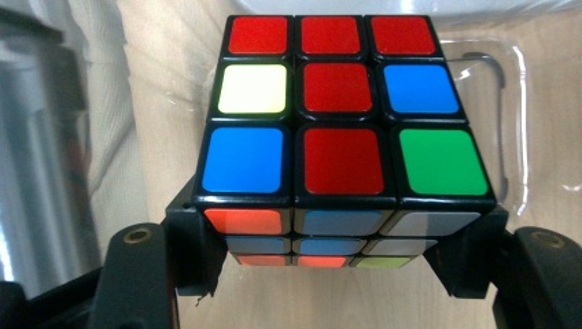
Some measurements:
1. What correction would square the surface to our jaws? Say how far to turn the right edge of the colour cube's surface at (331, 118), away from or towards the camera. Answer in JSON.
{"turn": "away", "degrees": 1}
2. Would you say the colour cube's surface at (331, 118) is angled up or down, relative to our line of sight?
up
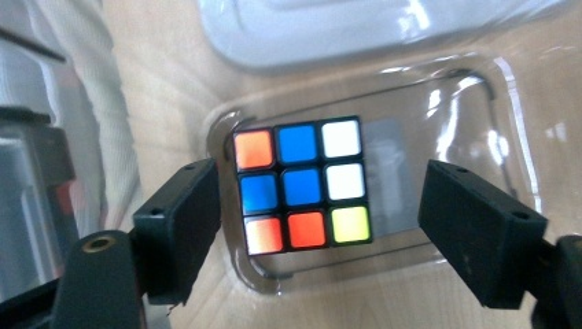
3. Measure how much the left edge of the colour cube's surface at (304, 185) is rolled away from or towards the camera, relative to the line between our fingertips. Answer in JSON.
{"direction": "away", "degrees": 3}
